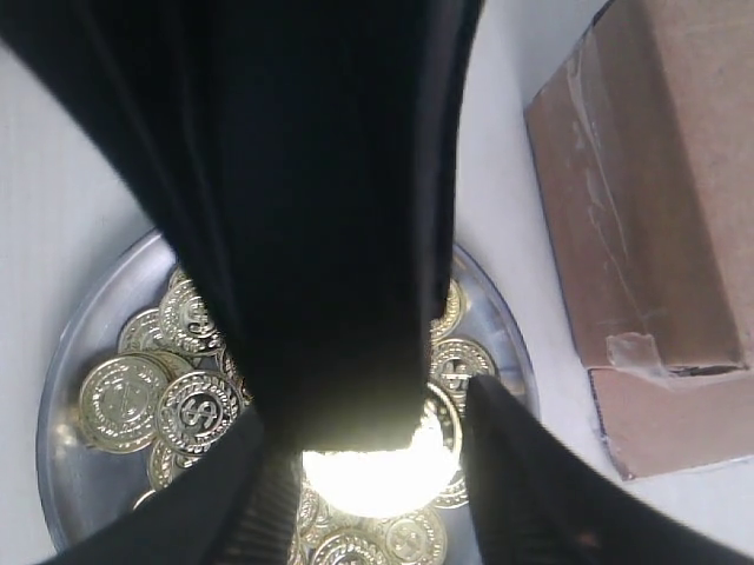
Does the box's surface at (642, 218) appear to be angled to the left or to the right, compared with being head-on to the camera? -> Left
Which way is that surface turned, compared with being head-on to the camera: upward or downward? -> Down
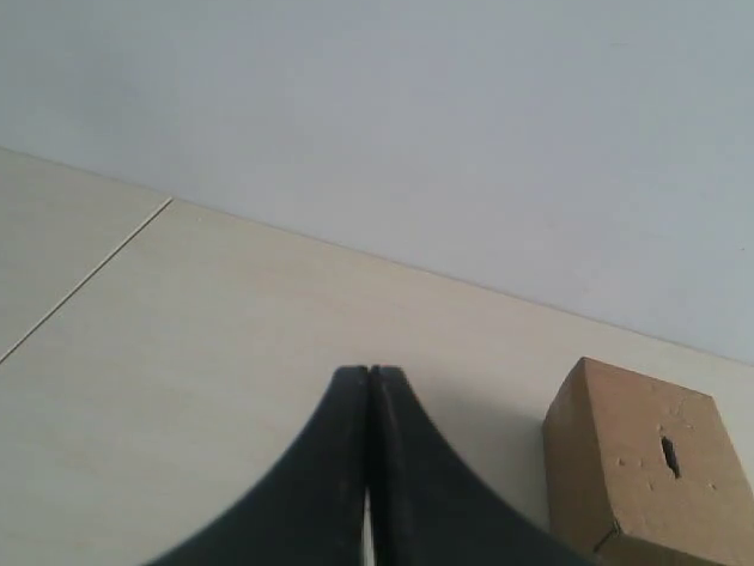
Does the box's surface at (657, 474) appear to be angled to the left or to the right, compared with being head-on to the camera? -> Right
